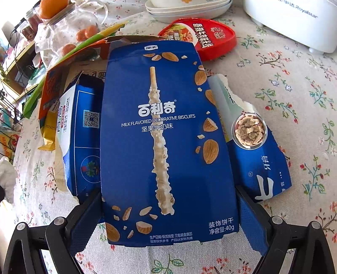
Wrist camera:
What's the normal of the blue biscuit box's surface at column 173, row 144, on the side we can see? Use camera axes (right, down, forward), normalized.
[-0.01, -0.35, -0.94]
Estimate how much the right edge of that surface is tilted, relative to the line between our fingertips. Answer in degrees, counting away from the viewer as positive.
-1
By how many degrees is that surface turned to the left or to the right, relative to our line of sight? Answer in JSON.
{"direction": "right", "degrees": 1}
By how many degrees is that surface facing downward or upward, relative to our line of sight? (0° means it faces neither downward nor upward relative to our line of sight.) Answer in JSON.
{"direction": "up", "degrees": 18}
